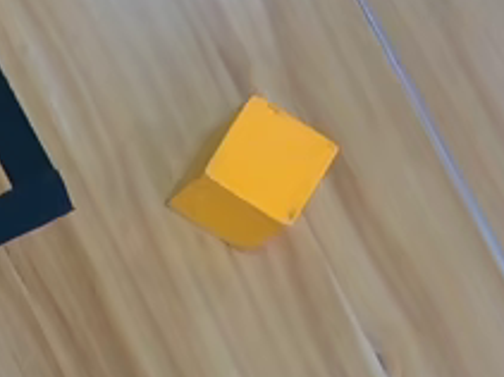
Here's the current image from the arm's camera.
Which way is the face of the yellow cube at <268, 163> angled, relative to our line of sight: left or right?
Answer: right
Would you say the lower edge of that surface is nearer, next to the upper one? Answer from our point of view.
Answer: yes
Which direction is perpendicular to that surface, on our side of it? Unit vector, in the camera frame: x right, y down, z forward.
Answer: [0.42, -0.29, -0.86]
